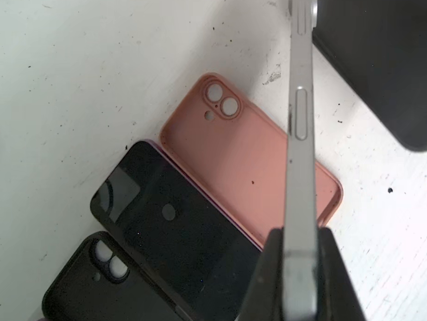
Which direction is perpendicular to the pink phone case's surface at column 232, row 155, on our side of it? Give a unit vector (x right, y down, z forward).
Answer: [-0.34, 0.09, -0.93]
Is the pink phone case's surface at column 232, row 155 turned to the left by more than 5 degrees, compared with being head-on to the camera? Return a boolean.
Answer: true
